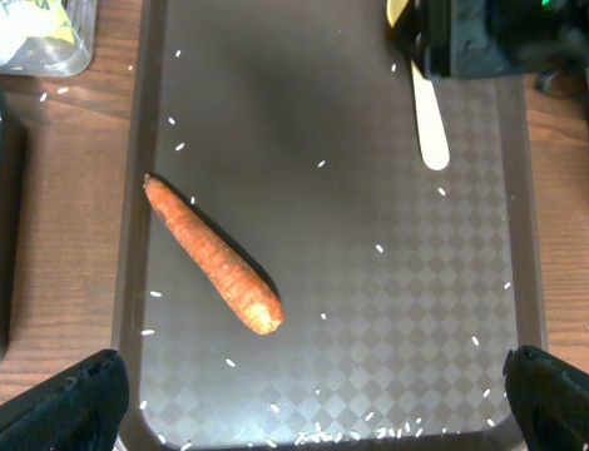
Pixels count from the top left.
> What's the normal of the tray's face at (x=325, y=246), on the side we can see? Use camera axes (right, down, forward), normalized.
x=0.15, y=-0.17, z=-0.97
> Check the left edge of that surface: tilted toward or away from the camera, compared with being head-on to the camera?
Toward.
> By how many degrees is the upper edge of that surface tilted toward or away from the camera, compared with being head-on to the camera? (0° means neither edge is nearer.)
Away by 7 degrees.
